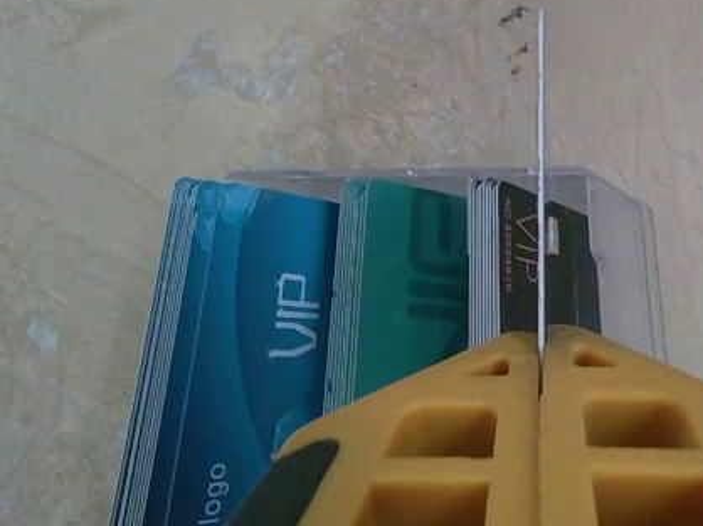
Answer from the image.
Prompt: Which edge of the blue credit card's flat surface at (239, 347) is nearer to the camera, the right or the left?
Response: the left edge

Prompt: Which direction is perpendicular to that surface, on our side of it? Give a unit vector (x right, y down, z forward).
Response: (0.44, -0.15, -0.88)

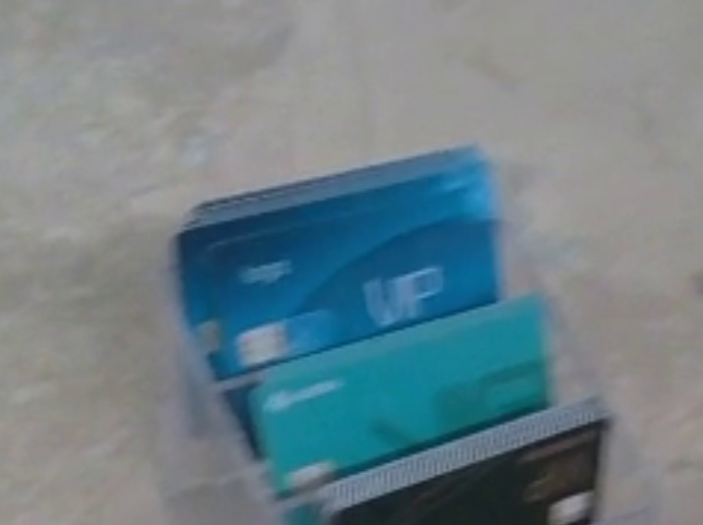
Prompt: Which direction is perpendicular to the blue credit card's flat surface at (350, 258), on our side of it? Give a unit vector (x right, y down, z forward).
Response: (0.49, 0.03, -0.87)

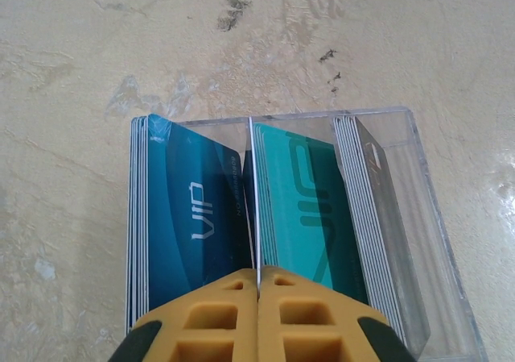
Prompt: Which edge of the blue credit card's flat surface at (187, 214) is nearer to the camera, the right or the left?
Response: the left edge

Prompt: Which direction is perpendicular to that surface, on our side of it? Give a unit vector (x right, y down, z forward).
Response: (0.76, -0.34, -0.55)

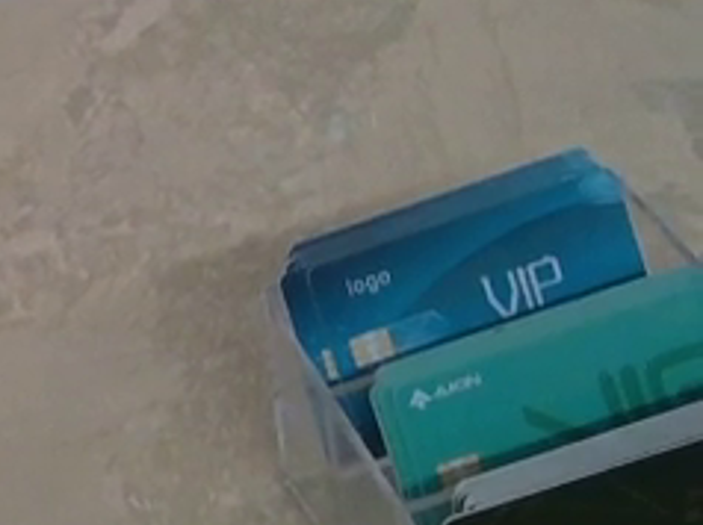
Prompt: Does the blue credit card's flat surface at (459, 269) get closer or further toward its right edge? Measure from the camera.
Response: further

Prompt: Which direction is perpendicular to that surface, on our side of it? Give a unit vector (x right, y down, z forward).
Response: (0.43, 0.01, -0.90)

